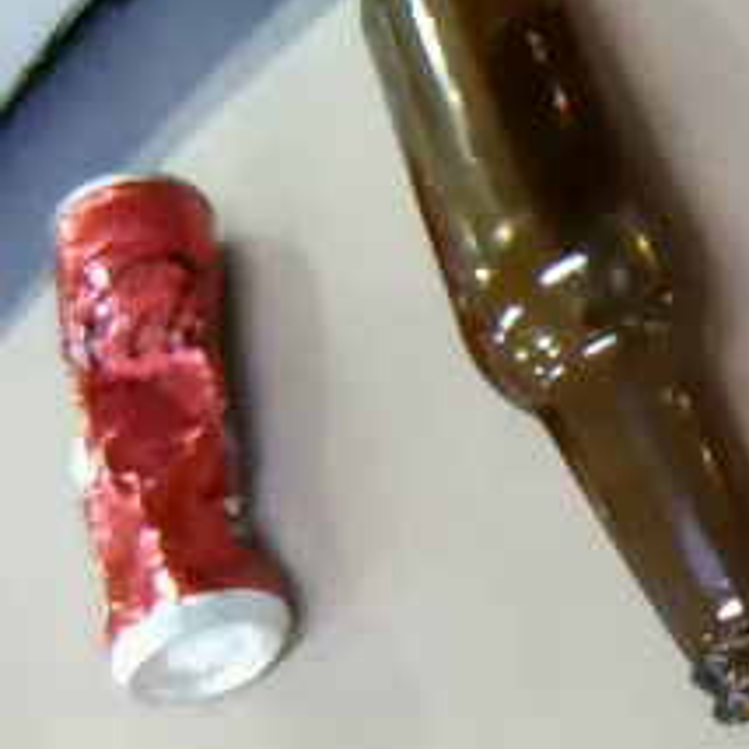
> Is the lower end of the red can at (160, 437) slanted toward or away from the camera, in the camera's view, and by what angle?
Toward the camera by 22 degrees
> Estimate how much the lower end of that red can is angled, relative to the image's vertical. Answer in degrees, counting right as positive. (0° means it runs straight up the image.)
10
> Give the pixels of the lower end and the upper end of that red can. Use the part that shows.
(220, 694) and (126, 174)
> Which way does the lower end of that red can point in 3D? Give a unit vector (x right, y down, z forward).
x=0.23, y=0.90, z=-0.37
